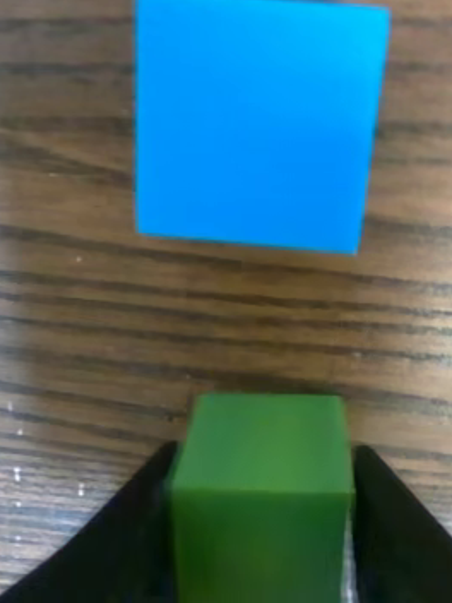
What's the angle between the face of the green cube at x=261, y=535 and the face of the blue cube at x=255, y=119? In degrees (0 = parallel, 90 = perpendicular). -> 1°.
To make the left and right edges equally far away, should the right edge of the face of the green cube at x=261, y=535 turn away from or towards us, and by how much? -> Turn it 4° away from us.
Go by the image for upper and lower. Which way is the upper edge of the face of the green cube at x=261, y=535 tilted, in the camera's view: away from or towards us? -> Towards.
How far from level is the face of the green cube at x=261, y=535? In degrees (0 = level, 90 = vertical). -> 2°.
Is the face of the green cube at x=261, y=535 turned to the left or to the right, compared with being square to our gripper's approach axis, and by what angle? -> 2° left.
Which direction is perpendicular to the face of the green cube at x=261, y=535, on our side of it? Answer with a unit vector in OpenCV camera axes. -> x=-0.11, y=0.32, z=-0.94
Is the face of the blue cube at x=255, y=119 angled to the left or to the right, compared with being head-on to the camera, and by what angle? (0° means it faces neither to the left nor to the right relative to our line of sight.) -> 3° left.
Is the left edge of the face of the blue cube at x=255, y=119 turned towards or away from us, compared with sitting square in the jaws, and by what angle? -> 1° away.
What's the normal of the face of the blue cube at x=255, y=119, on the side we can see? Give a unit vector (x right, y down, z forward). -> x=-0.09, y=0.31, z=-0.95
